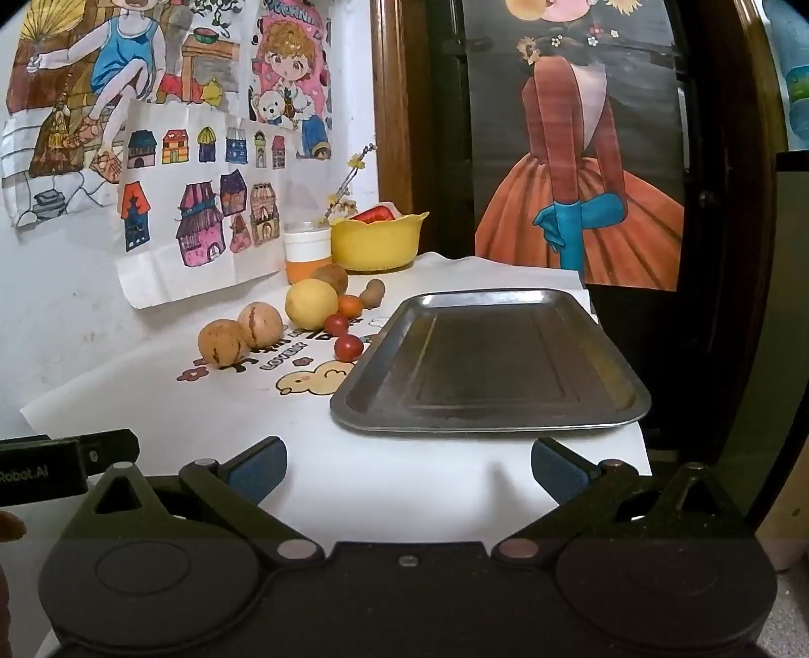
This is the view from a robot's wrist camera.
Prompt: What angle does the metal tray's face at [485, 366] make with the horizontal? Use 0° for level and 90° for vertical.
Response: 3°

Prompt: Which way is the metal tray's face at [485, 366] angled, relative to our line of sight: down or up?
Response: up

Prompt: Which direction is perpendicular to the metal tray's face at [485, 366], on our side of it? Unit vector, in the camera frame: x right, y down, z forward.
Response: x=-0.09, y=-0.94, z=-0.33

